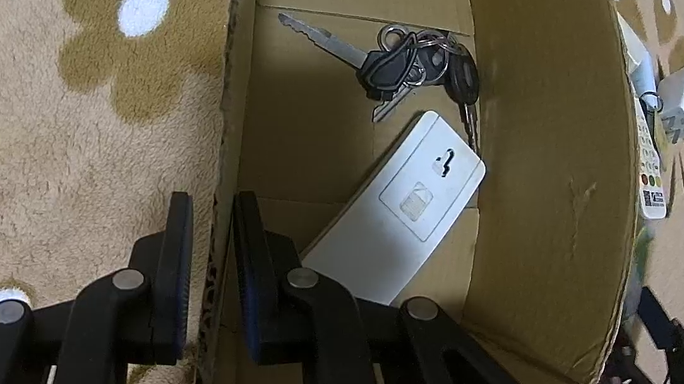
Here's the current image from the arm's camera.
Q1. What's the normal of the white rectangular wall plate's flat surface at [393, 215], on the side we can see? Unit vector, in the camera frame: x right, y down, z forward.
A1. [0.25, -0.05, -0.97]

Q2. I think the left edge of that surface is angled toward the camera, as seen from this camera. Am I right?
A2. Yes

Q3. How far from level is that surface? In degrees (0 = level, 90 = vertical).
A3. 3°

